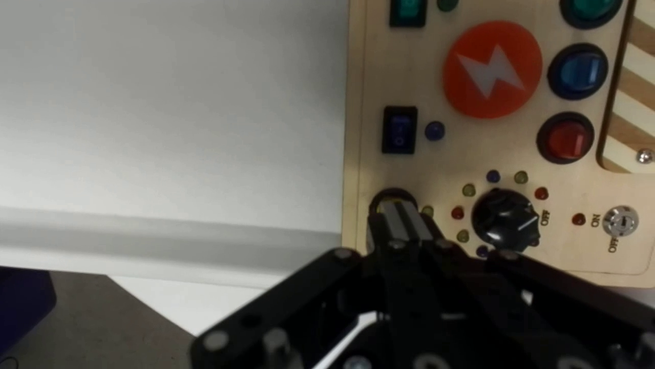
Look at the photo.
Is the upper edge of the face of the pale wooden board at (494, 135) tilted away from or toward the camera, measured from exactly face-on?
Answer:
toward
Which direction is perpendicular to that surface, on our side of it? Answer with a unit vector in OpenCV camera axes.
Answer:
x=-0.13, y=0.27, z=-0.95
